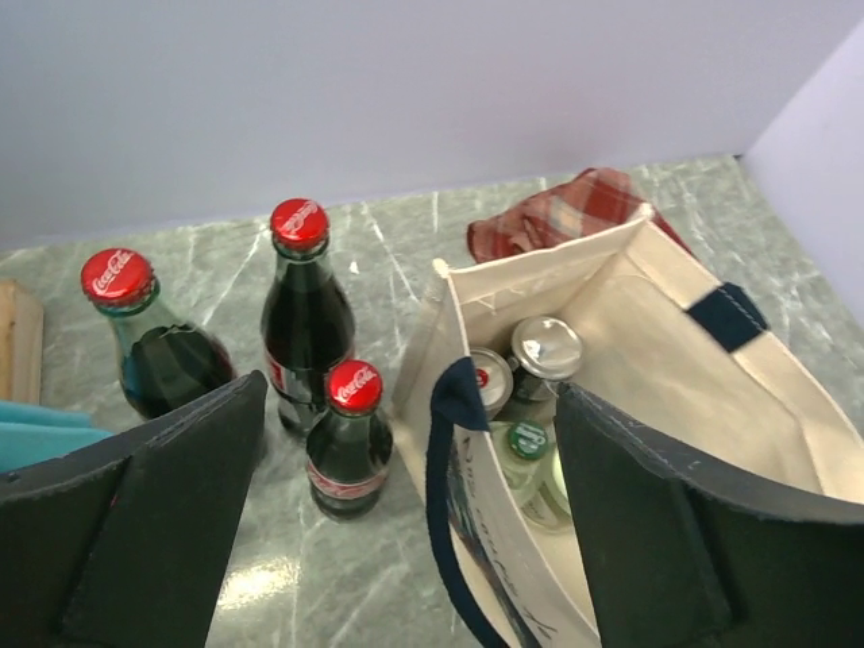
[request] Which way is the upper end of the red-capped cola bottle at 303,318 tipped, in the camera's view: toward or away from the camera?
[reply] Toward the camera.
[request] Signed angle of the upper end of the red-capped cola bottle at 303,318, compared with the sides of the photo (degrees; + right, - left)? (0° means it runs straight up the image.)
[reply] 0
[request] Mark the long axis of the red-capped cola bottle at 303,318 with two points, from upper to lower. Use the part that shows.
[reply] 304,199 and 303,436
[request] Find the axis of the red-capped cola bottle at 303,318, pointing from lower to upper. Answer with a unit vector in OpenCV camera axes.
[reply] x=0.19, y=-0.60, z=-0.77
